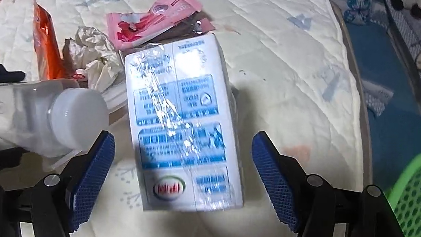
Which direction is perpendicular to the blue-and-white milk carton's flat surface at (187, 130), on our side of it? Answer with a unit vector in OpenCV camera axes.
[-0.18, -0.01, -0.98]
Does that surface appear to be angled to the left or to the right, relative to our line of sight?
left
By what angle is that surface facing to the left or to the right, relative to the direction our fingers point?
left by 20 degrees
